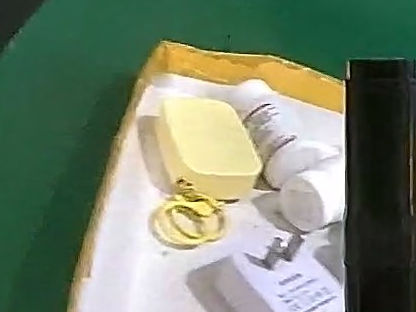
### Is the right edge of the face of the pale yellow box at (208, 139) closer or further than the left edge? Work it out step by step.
Normal (right, down, forward): x=0.32, y=-0.70, z=-0.63
Result: further

